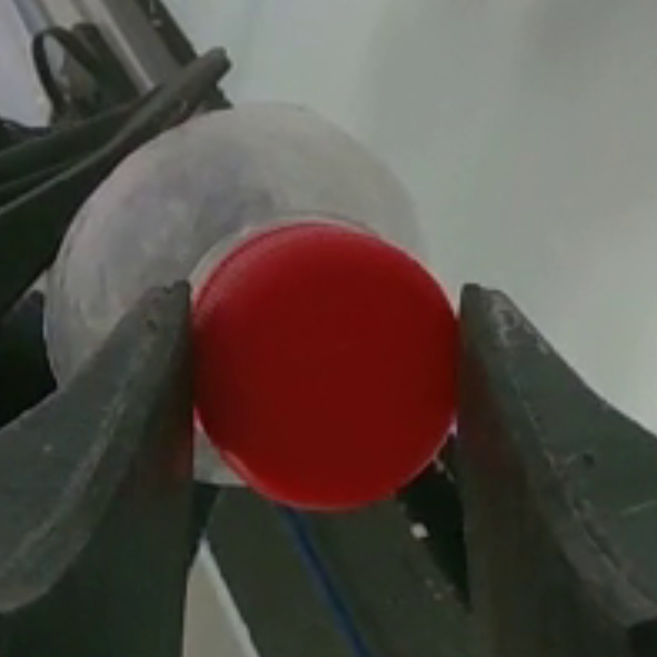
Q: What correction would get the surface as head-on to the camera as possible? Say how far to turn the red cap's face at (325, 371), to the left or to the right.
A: Turn it 5 deg left
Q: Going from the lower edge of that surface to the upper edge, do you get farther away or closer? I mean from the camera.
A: Closer
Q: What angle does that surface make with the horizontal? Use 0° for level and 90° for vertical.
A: 62 deg
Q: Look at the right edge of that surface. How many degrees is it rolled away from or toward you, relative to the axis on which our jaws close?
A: 6 deg away
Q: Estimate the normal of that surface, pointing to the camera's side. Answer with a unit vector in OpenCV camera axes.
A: [0.09, 0.21, -0.97]
